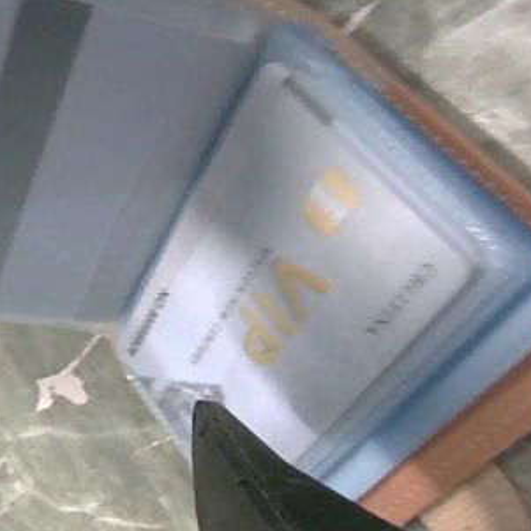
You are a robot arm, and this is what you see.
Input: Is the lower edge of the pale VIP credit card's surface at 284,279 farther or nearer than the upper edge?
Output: farther
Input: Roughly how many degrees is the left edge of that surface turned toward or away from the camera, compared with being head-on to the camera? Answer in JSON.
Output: {"direction": "away", "degrees": 40}
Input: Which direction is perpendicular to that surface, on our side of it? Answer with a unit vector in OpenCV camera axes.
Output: (-0.65, 0.18, -0.74)
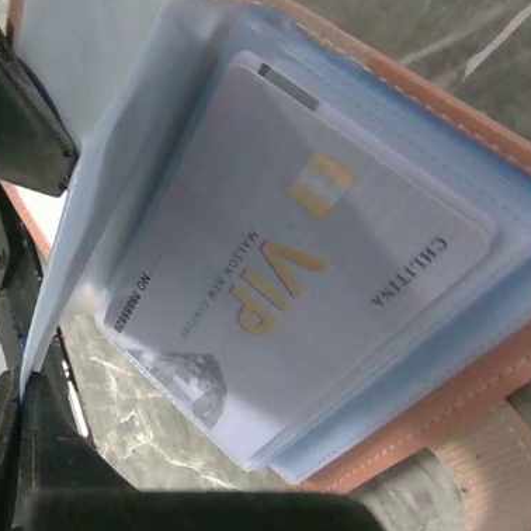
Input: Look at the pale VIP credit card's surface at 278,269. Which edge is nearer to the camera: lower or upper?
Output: the upper edge
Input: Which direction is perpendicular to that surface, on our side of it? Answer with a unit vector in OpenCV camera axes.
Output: (-0.52, 0.29, -0.80)
